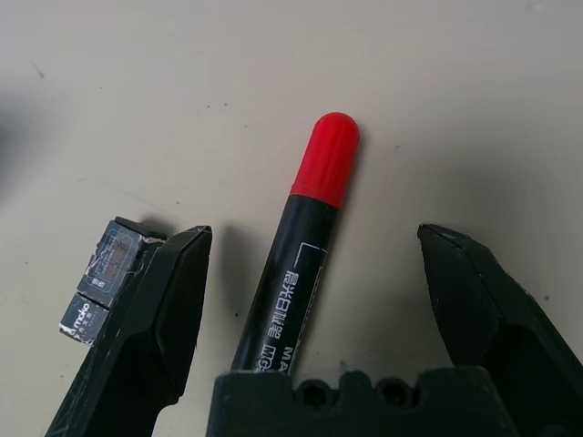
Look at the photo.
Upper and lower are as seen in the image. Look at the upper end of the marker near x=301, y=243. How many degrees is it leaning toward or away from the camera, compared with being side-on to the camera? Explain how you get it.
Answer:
Ends: upper x=342, y=113; lower x=259, y=378
Axis, lower to upper (right, down, forward): (0.30, -0.94, 0.17)
Result: 7 degrees away from the camera.
